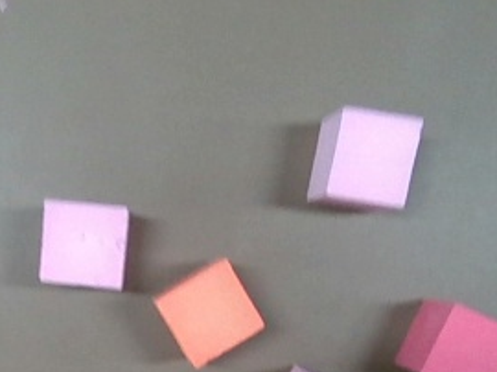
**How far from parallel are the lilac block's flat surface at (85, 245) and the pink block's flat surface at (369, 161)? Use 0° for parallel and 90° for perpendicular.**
1°.

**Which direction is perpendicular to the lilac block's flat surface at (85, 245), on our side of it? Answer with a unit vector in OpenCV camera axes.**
[0.16, -0.10, -0.98]

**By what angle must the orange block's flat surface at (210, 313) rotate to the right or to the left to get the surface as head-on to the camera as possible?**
Turn it to the left by 7°.

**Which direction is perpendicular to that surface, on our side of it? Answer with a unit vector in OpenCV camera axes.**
[0.16, -0.11, -0.98]

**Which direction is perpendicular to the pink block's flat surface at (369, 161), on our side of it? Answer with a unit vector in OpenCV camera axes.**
[0.17, -0.09, -0.98]

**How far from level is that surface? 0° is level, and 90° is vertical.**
0°.

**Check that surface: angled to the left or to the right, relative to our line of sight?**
To the right.

